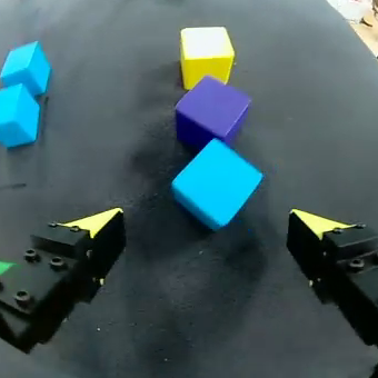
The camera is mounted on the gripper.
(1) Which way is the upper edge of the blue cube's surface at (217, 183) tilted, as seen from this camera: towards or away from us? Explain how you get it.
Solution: Normal (right, down, forward): x=0.01, y=-0.23, z=-0.97
Result: Away.
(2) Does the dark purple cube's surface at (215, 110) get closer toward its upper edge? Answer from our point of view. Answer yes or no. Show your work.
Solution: Normal (right, down, forward): x=0.01, y=-0.25, z=-0.97
Result: No.
